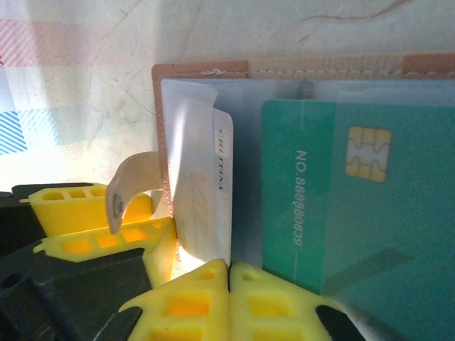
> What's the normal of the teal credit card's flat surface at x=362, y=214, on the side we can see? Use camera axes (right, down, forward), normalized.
(-0.67, 0.24, -0.70)
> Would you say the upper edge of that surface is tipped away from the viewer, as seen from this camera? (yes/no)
No
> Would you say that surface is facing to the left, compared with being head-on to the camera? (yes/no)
Yes
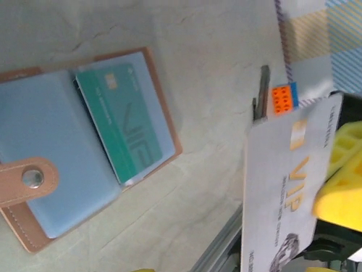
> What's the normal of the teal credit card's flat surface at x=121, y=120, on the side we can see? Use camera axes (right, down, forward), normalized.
(0.75, -0.09, -0.65)
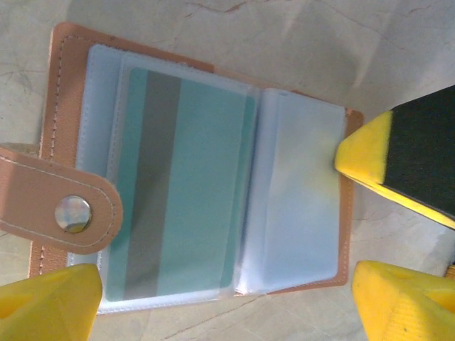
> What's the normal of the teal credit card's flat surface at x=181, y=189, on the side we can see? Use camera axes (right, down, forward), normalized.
(0.46, 0.10, -0.88)
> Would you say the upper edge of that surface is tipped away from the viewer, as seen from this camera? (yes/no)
No
